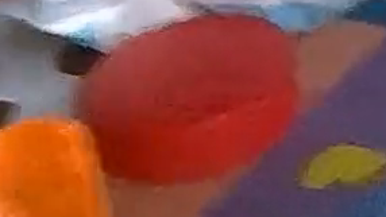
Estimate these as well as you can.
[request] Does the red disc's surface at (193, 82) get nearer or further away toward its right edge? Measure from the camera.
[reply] Nearer.
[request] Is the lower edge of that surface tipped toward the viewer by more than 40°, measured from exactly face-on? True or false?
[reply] True.
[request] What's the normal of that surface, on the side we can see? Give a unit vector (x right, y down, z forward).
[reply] (-0.23, -0.82, -0.52)
